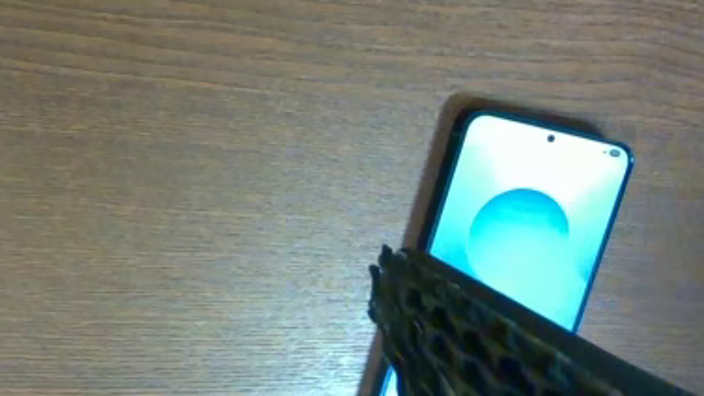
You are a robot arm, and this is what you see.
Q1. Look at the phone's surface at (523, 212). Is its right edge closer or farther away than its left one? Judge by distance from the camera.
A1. Farther away.

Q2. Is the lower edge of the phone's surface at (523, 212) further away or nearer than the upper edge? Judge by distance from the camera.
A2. Further away.

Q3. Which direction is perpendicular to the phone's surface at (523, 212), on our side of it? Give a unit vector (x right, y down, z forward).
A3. (0.38, 0.30, -0.87)

